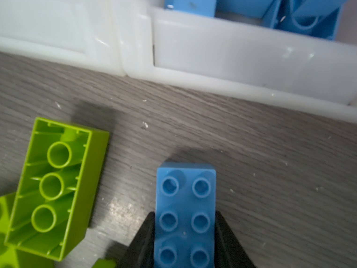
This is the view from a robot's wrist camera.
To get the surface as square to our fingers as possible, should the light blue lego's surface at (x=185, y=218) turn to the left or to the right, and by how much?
0 deg
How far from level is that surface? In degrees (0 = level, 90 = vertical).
5 deg
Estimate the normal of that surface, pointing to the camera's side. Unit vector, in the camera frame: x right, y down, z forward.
x=-0.04, y=-0.09, z=-0.99
